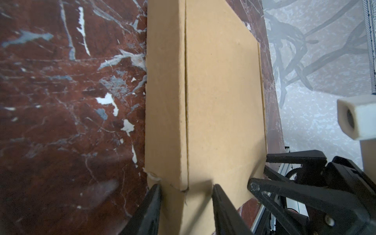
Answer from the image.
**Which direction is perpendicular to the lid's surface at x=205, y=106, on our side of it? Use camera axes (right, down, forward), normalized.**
x=0.69, y=-0.09, z=-0.72

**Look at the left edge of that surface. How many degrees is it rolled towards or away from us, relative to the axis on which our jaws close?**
Towards us by 43 deg

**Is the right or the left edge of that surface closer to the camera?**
The left edge

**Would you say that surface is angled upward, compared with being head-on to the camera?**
Yes

